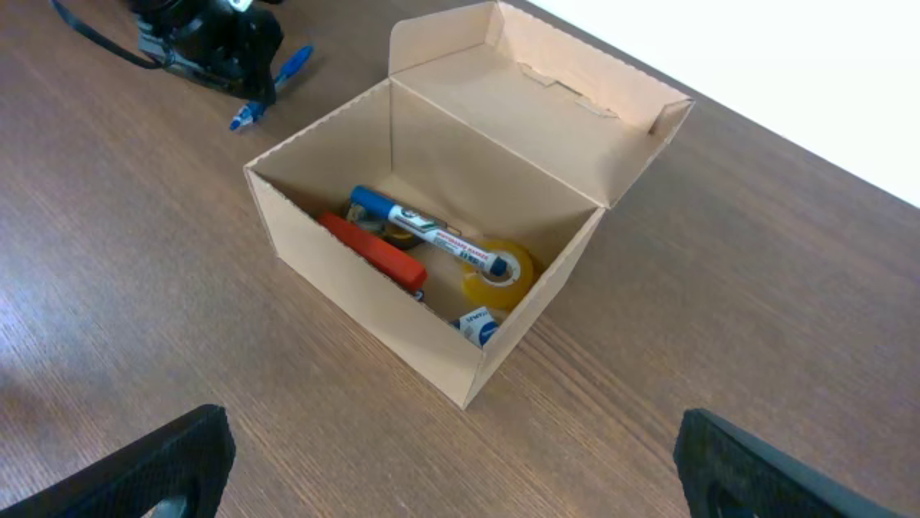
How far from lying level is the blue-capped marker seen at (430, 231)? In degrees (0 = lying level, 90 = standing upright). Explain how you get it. Ends: left (352, 191); right (505, 271)
Axis, right to left (right, down, forward): [-0.85, -0.45, 0.26]
Up: [0.10, -0.55, -0.83]
Result: 3°
